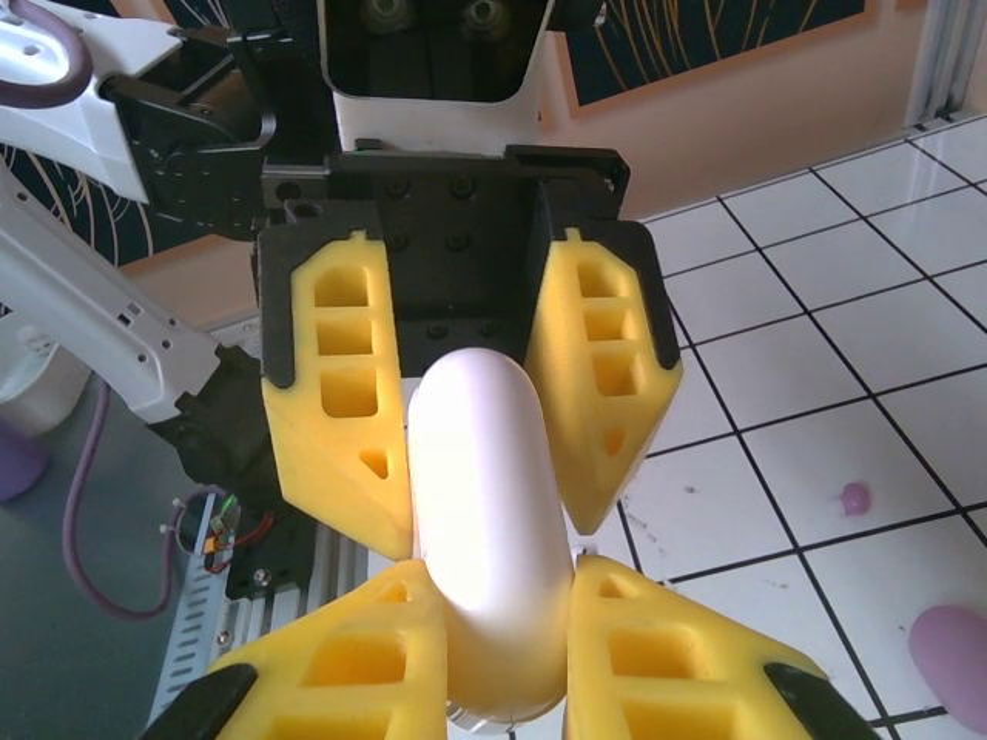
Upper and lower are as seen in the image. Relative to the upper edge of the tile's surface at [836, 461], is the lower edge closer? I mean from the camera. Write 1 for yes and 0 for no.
1
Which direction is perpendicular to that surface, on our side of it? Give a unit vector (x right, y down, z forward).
x=-0.28, y=-0.68, z=-0.68
